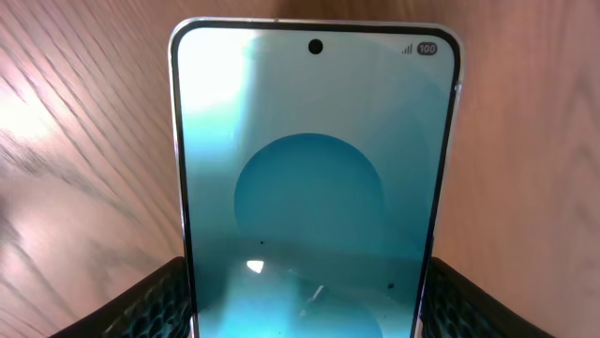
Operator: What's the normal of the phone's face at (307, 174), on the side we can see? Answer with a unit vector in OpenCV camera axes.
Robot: x=-0.03, y=0.27, z=-0.96
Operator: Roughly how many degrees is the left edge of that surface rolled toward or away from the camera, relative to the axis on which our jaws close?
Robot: away by 1°
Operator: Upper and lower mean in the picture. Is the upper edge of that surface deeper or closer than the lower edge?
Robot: closer
